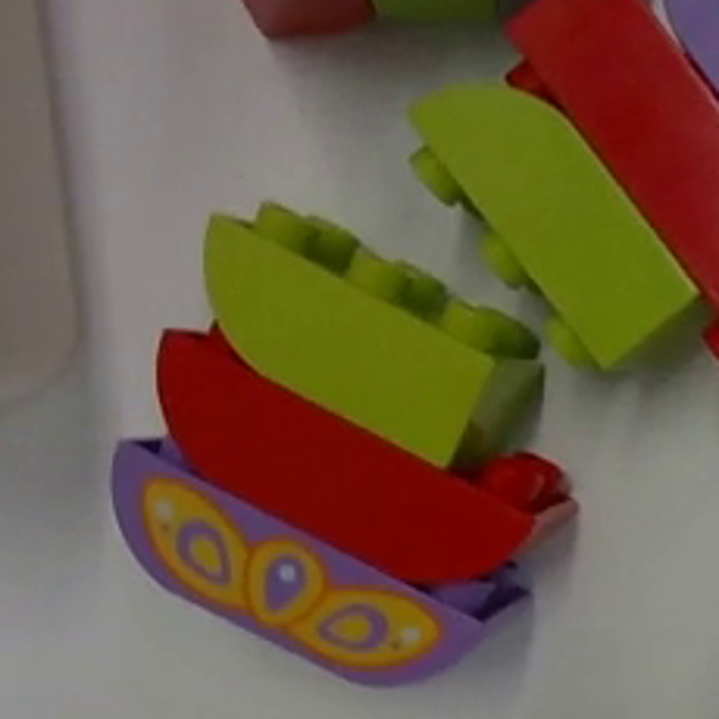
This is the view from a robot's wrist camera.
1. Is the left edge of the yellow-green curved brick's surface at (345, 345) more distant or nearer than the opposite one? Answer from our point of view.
more distant
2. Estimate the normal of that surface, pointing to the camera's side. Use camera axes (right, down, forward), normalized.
[-0.36, 0.01, -0.93]
